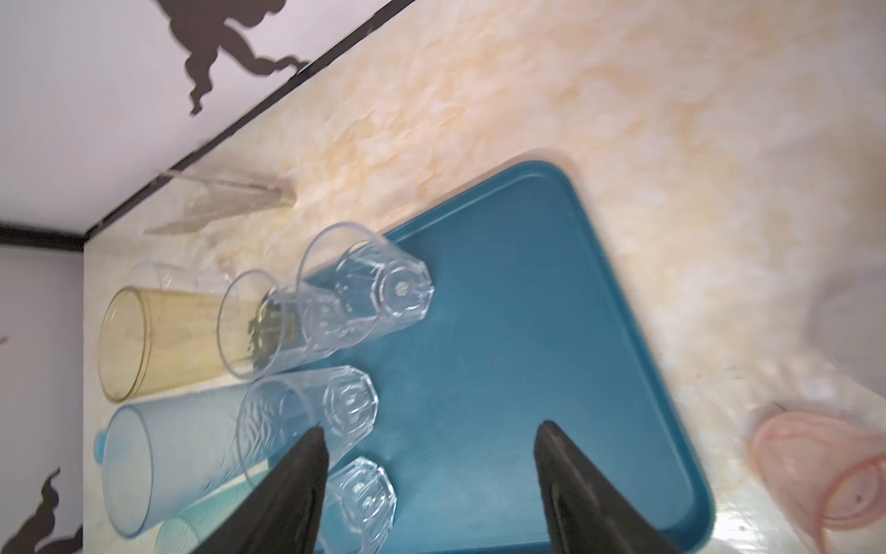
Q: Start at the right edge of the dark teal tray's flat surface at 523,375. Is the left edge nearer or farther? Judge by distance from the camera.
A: Farther
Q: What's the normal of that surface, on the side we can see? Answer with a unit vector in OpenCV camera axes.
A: [-0.37, -0.07, -0.93]
